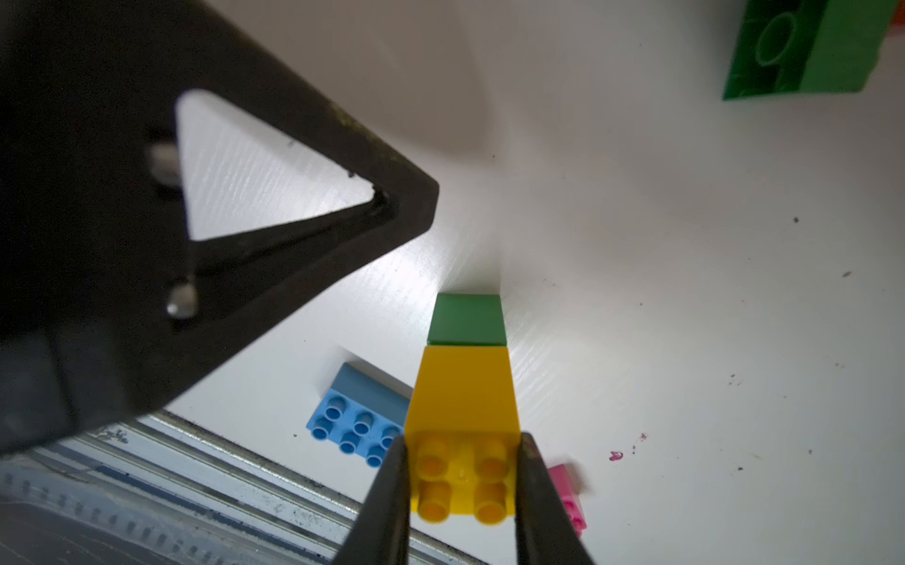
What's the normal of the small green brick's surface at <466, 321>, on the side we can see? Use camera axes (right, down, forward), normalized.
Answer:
(0.01, -0.91, -0.42)
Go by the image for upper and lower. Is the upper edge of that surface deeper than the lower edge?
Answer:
yes
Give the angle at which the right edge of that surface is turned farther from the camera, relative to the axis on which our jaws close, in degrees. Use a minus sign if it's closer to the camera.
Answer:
1
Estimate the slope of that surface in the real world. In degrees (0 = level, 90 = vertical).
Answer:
89°
